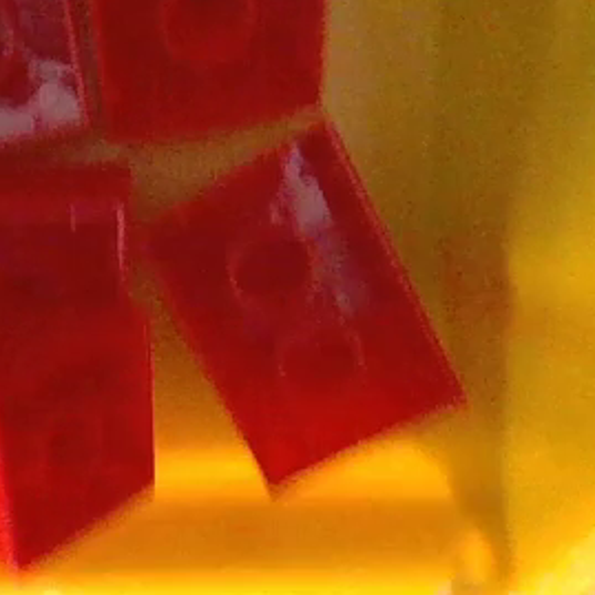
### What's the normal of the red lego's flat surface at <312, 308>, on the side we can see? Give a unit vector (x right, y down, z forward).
x=0.15, y=0.11, z=-0.98

